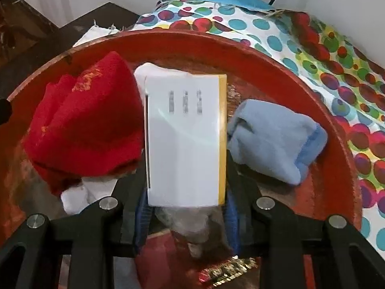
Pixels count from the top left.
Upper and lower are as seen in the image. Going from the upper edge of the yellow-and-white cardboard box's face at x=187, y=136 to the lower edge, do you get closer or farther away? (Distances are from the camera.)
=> closer
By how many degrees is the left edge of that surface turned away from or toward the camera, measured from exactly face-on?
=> away from the camera by 2°
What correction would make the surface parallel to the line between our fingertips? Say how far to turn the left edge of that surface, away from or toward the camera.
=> turn it toward the camera by 2°
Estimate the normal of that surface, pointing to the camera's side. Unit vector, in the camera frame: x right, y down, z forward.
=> (-0.01, -0.23, -0.97)
